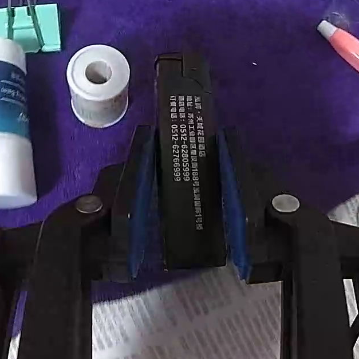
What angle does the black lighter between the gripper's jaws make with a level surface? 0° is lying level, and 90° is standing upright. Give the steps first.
Ends: upper (178,53); lower (197,268)
Axis, lower to upper (right, down, forward): (-0.08, -0.98, 0.18)
Up: (0.18, -0.16, -0.97)
Result: 2°.
